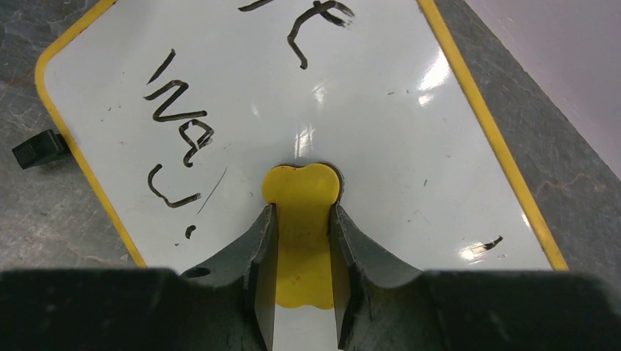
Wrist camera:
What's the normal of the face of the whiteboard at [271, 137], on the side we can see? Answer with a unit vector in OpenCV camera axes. (-0.21, 0.17, -0.96)
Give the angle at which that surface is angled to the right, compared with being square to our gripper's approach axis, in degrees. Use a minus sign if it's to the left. -16
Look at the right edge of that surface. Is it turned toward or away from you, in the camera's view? toward
